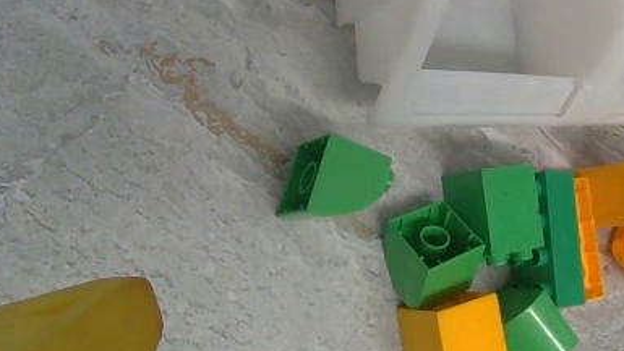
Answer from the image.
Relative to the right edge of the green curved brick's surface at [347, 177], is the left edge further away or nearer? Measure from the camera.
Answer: Nearer
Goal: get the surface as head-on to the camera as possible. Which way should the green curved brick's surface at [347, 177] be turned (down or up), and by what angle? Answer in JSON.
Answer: {"turn": "down", "degrees": 4}
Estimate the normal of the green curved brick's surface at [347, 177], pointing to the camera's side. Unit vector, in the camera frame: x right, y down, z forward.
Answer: x=0.39, y=-0.07, z=-0.92
